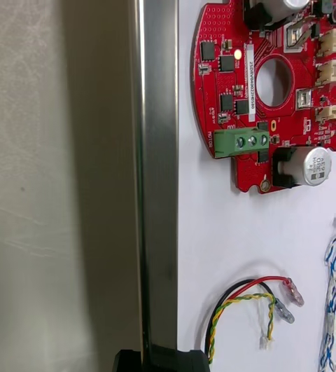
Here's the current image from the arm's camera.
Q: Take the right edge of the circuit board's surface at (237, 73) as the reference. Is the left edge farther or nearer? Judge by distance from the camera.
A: nearer
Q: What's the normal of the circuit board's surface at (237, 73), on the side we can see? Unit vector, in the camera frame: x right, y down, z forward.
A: (0.39, 0.18, -0.90)
